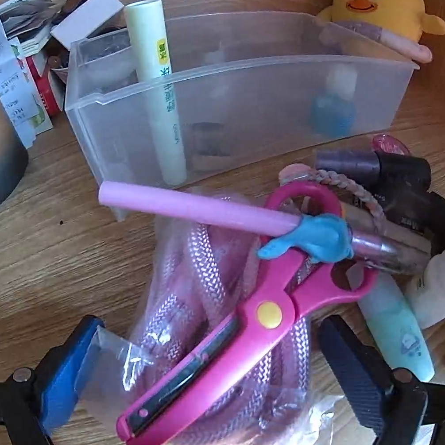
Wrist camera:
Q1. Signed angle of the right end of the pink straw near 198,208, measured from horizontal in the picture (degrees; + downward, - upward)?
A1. 12

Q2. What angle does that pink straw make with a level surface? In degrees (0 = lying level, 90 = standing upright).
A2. 14°

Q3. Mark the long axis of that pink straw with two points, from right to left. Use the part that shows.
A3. 298,231 and 99,189

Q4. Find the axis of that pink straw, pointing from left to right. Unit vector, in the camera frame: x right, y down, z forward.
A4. x=0.97, y=0.21, z=0.13

